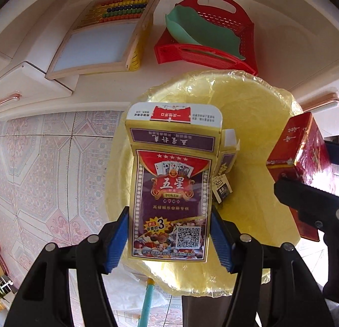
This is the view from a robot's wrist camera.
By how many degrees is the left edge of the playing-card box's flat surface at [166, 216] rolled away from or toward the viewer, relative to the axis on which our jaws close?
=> 1 degree away from the viewer
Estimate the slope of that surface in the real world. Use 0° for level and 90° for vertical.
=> 13 degrees
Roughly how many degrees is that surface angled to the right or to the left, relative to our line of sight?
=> 1 degree to the left
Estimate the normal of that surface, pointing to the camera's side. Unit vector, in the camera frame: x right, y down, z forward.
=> (0.00, -0.22, -0.98)
